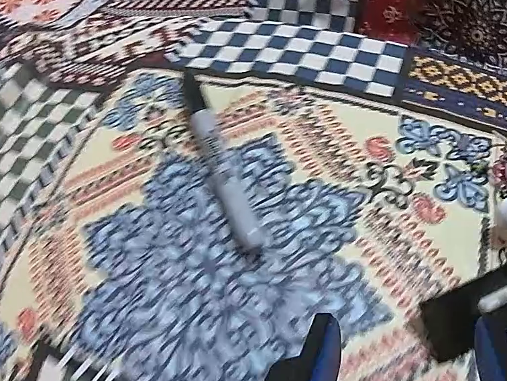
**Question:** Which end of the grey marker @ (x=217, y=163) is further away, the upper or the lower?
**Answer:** Upper

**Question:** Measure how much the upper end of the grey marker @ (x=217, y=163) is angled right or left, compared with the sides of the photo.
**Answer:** 21 degrees left

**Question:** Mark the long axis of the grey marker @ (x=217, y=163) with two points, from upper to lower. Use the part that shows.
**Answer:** (x=184, y=73) and (x=255, y=251)

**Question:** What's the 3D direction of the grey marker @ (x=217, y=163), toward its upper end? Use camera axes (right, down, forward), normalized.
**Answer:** (-0.35, -0.71, 0.61)

